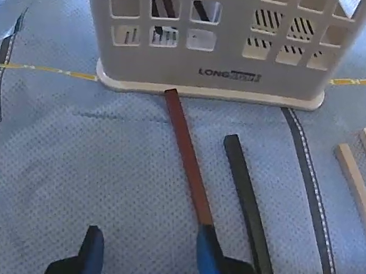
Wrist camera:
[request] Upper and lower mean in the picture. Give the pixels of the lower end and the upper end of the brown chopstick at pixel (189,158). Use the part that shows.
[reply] (207,227) and (169,90)
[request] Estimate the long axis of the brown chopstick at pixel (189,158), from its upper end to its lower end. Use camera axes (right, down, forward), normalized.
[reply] x=0.24, y=0.84, z=-0.49
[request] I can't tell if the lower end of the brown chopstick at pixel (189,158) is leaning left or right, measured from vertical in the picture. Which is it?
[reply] right
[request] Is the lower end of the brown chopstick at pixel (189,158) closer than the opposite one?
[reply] yep
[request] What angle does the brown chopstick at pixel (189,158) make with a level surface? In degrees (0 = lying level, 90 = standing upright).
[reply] 1 deg
